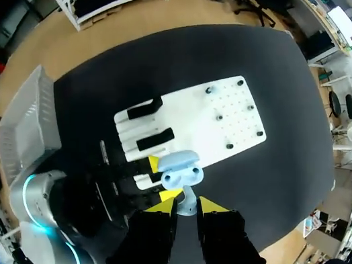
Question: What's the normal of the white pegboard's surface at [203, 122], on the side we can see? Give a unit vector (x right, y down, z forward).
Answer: x=0.03, y=-0.11, z=-0.99

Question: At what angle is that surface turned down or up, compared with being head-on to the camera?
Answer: 10 degrees up

